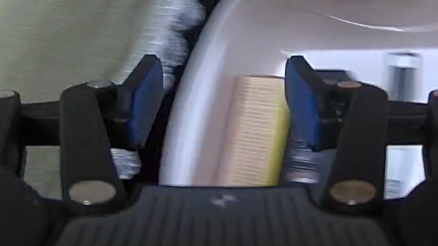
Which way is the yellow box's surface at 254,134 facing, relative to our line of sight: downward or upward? up
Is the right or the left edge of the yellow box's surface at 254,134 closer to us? right
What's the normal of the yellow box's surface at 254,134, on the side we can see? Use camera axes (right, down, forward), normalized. (-0.46, -0.25, -0.85)
